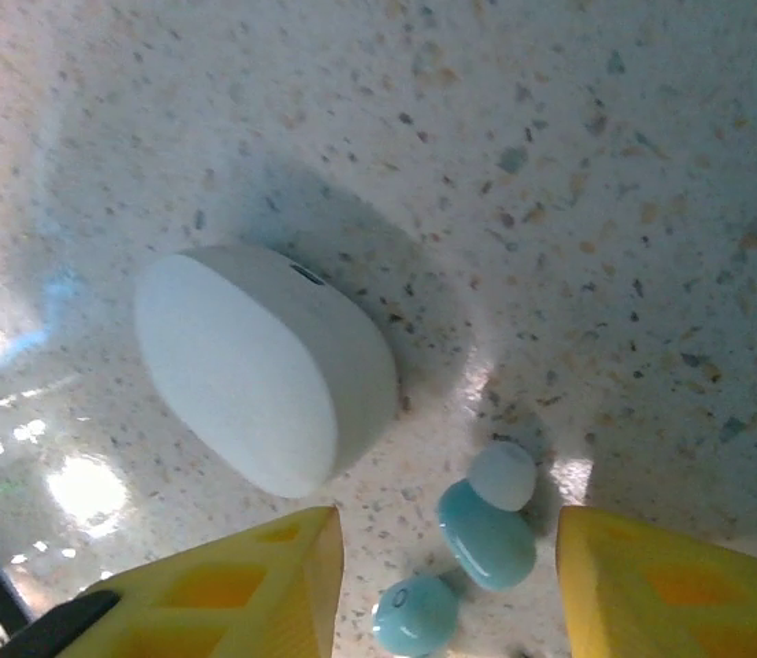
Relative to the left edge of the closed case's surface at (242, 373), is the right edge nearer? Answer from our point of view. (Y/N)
Y
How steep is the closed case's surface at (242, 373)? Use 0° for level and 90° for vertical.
2°.
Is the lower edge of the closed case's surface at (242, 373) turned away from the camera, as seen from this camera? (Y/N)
Y
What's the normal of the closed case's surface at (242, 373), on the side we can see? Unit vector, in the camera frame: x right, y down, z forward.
x=-0.59, y=0.24, z=-0.77
